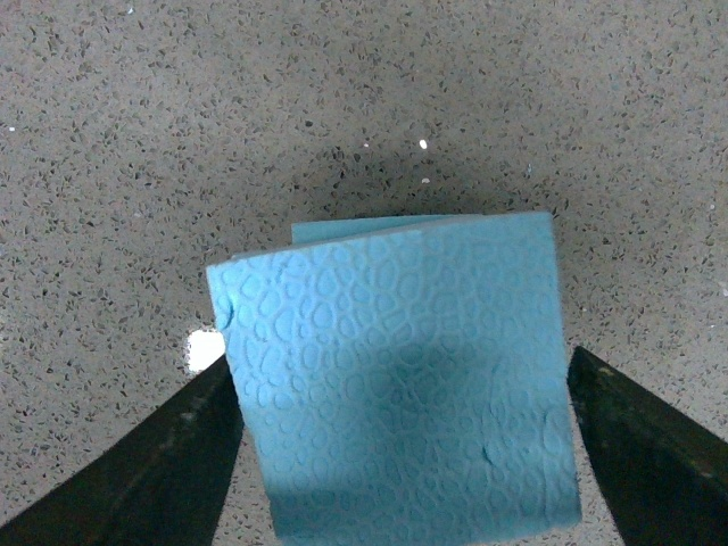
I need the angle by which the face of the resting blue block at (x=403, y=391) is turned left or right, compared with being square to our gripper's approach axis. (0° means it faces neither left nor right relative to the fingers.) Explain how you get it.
Normal (right, down, forward): x=0.04, y=0.06, z=-1.00
Fingers: x=0.00, y=-0.49, z=0.87
Result: right by 2°
